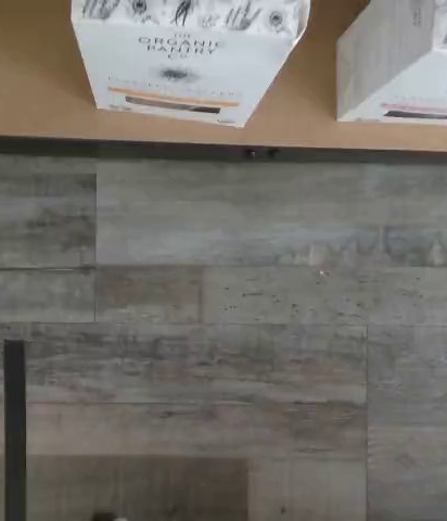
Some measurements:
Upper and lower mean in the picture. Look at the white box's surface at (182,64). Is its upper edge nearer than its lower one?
Yes

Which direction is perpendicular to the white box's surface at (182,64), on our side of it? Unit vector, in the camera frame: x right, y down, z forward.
[-0.08, 0.99, -0.06]

